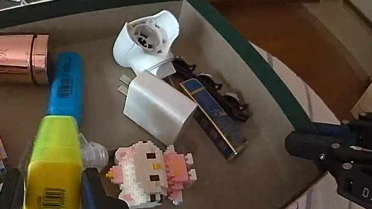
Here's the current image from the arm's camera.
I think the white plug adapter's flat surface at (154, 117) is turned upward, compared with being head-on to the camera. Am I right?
No.

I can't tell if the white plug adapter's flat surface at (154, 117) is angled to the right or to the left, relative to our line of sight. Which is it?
To the left.

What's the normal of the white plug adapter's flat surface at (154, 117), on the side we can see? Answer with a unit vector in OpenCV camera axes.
(-0.48, 0.50, -0.72)

